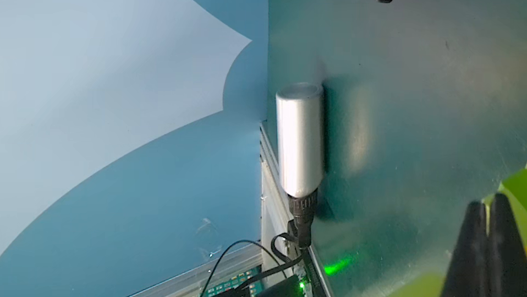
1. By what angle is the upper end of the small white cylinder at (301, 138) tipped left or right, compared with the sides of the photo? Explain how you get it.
Ends: upper (301, 83); lower (300, 197)
Result: Right by 1°
